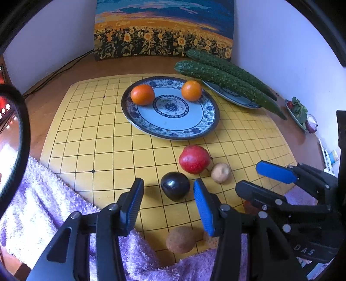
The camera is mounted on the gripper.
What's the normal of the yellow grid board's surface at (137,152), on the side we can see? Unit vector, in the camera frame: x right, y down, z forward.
[0.18, -0.58, -0.79]
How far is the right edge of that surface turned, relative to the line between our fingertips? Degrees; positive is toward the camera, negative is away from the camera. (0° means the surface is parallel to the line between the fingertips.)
-8
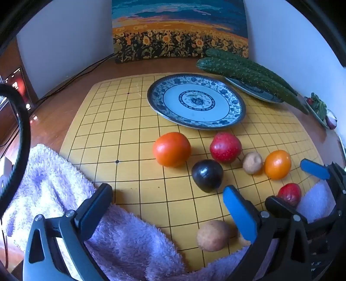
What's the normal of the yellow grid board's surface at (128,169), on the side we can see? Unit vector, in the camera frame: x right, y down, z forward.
[0.04, -0.63, -0.78]
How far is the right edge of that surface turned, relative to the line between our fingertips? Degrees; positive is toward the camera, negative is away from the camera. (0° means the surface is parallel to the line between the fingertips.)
0
